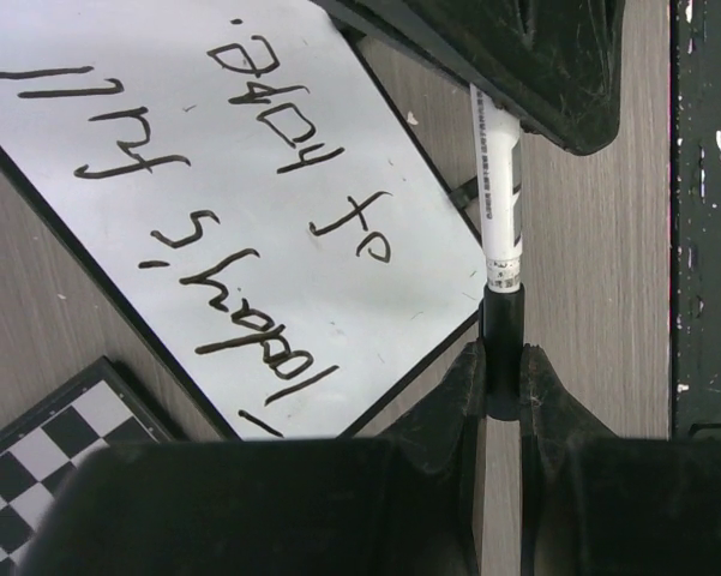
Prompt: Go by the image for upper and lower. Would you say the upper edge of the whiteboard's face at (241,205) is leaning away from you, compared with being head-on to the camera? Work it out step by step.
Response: Normal (right, down, forward): [0.42, -0.28, -0.86]
Result: Yes

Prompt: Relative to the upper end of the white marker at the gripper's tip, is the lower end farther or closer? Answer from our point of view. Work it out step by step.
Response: Ends: lower (505,292); upper (493,84)
Axis, upper to lower (right, down, forward): [0.19, 0.85, 0.49]
Result: Farther

